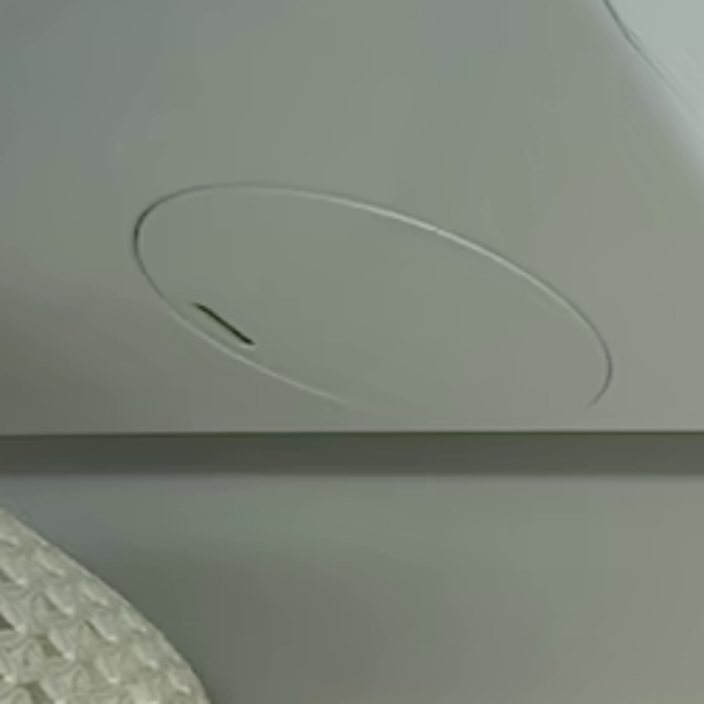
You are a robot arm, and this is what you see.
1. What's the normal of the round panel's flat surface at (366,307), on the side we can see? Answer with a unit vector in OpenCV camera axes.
x=-0.28, y=0.86, z=-0.42
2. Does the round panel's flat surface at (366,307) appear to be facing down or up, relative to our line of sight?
down
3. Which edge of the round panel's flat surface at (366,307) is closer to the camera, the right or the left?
right
